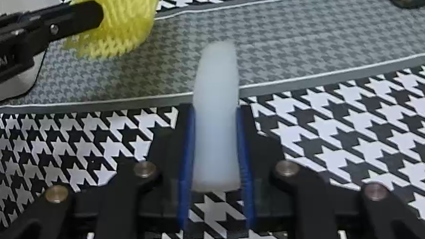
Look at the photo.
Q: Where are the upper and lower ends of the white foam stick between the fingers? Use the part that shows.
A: column 219, row 41 and column 213, row 192
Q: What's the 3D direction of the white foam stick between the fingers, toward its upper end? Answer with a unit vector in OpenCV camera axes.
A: (0.04, -0.87, 0.50)
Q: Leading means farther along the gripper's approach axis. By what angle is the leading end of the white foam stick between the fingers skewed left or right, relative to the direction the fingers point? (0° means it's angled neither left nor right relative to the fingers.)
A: right by 2°
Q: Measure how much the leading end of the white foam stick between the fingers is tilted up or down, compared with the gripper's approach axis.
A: up by 29°
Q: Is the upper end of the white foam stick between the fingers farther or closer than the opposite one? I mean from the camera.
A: farther
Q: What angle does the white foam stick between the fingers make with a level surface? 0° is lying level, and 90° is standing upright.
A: 3°
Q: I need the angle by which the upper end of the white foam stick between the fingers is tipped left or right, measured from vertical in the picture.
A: right by 2°
